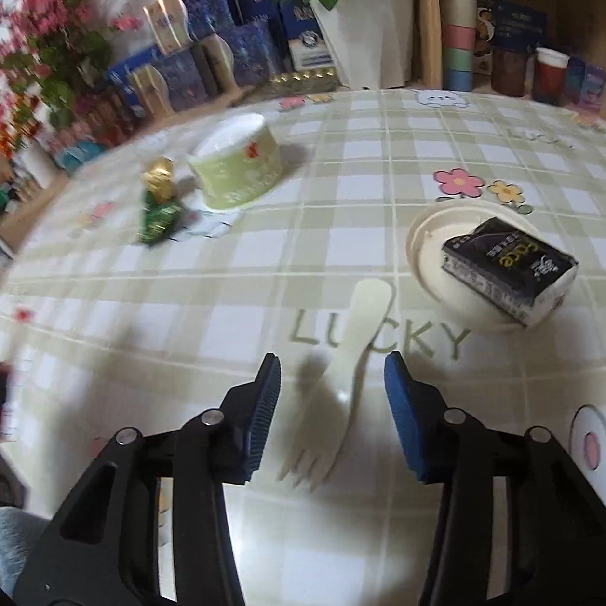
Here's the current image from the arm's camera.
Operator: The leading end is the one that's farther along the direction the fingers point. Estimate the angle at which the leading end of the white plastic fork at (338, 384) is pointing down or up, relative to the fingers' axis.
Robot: Up by 43°
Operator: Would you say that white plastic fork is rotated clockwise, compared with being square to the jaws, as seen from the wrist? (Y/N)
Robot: Y
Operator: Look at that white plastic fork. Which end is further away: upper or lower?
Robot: Upper
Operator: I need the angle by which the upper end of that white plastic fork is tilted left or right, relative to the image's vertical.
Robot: Right by 21°
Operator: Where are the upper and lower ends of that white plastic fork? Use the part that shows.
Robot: (377, 278) and (297, 486)
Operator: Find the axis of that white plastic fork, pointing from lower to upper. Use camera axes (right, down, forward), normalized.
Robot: x=0.40, y=-0.82, z=0.42
